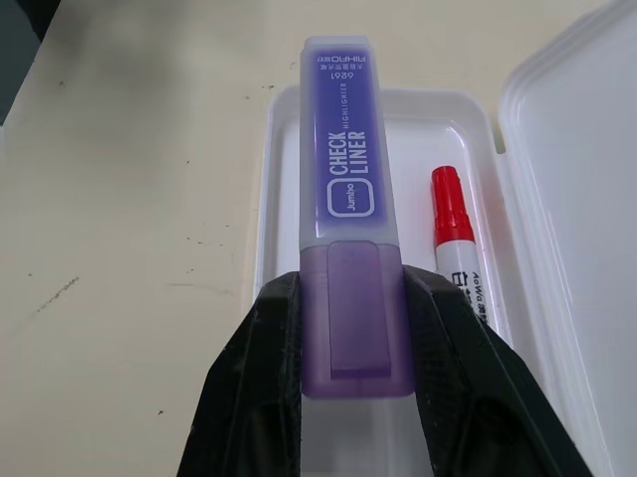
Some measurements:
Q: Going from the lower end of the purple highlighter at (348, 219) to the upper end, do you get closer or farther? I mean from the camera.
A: Farther
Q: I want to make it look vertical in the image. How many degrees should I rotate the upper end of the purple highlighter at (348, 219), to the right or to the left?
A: Turn it 3 degrees right
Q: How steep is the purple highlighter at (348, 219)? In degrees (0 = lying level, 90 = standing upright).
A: 2 degrees
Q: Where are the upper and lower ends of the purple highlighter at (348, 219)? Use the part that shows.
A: (337, 34) and (357, 398)
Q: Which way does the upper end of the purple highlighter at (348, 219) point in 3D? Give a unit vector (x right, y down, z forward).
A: (-0.02, -0.90, 0.44)
